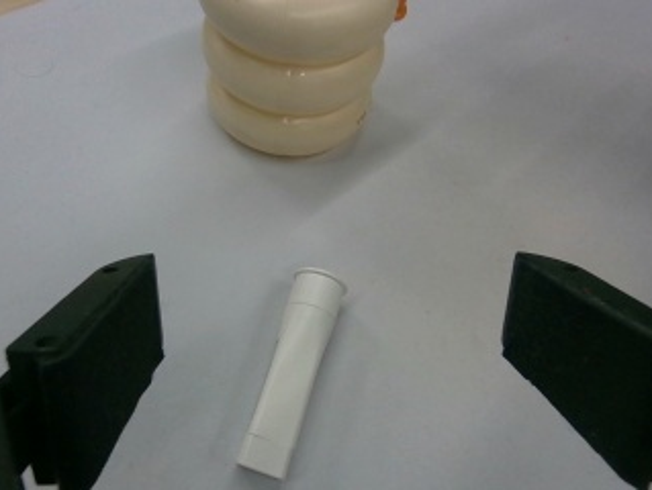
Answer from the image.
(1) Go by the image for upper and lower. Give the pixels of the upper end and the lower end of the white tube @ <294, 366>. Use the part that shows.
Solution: <323, 271> and <262, 473>
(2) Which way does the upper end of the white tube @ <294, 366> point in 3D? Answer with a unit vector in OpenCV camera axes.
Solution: (0.25, -0.83, 0.50)
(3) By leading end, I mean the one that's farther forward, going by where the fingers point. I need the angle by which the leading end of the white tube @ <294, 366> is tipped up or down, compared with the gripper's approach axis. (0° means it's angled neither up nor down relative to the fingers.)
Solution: up by 42°
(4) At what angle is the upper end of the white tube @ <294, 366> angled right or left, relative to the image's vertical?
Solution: right by 17°
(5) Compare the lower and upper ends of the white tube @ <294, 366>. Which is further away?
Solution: the upper end
